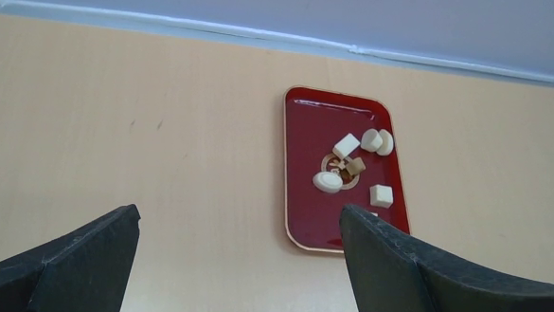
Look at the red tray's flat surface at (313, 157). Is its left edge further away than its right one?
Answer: No
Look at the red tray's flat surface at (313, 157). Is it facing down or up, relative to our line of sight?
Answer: Up
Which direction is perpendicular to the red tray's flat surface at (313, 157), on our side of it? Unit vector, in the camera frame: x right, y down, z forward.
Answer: [0.28, -0.47, -0.84]
